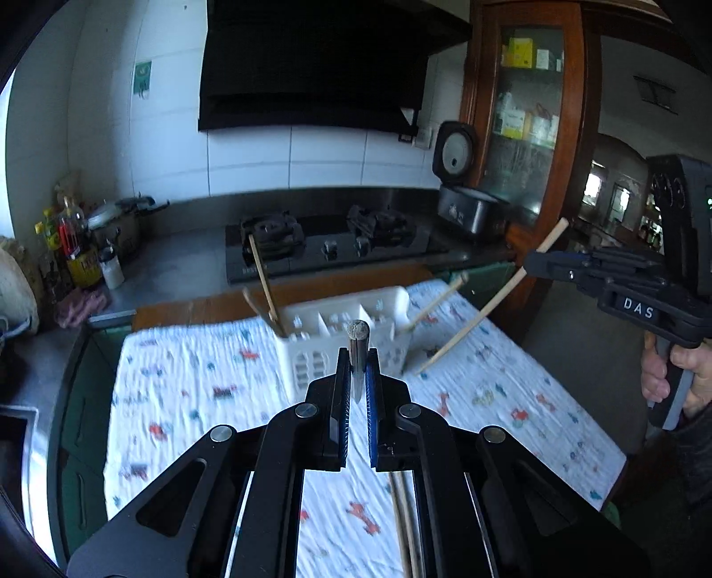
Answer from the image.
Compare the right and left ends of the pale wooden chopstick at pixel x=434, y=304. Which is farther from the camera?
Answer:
The left end.
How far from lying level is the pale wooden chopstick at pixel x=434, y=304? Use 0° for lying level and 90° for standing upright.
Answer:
62°.
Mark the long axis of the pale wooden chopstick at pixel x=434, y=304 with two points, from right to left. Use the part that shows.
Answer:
x=467, y=274 and x=399, y=334
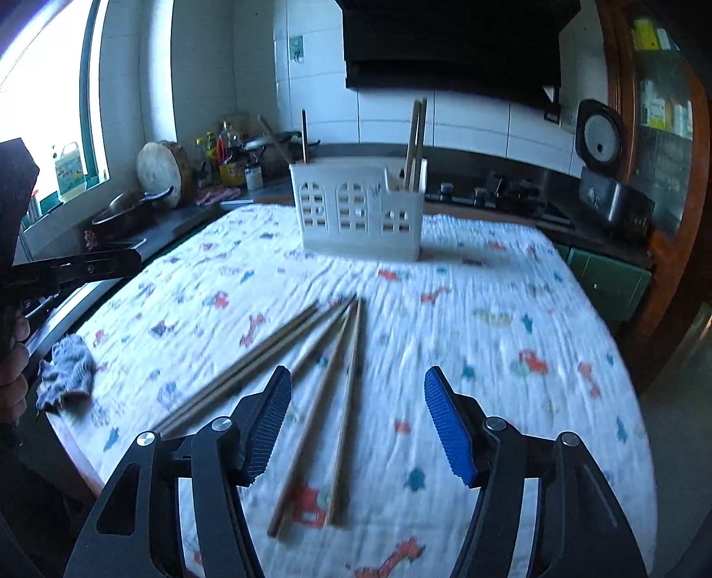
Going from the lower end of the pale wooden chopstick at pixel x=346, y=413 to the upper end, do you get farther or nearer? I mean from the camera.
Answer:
Farther.
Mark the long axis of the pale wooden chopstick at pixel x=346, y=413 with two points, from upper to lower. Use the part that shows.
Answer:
x=360, y=299 and x=331, y=524
